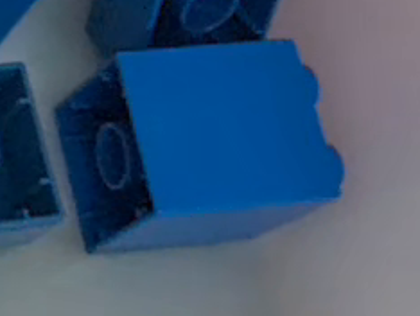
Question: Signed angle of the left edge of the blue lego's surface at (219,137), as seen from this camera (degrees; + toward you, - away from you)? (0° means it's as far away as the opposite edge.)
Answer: 30

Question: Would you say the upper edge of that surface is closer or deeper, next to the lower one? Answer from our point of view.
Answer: deeper

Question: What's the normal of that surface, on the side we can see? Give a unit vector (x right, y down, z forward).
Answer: x=0.47, y=-0.29, z=-0.83

